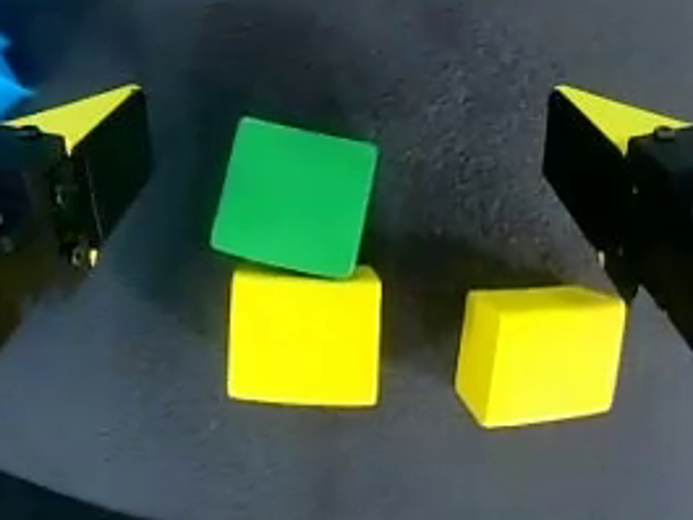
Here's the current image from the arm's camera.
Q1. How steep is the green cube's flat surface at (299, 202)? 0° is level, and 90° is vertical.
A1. 2 degrees.

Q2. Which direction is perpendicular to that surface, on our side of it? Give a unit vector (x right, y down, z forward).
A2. x=0.04, y=0.11, z=-0.99

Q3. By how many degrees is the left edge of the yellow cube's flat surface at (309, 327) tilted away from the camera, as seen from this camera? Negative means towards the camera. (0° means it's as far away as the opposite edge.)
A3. 0

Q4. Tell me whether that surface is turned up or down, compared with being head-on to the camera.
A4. Down.

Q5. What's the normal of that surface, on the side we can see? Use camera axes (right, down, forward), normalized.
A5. x=0.07, y=0.11, z=-0.99

